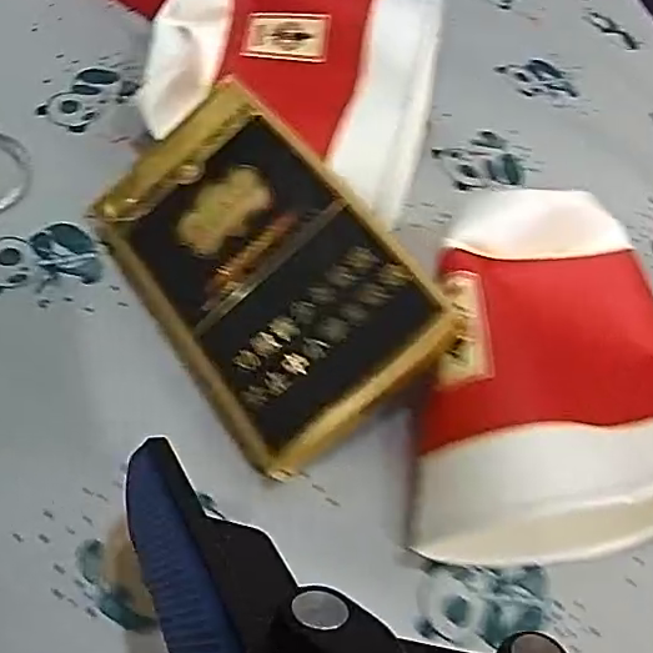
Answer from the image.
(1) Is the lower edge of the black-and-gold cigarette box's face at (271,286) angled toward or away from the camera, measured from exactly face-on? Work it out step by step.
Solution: Normal (right, down, forward): [-0.26, -0.26, -0.93]
Result: toward the camera
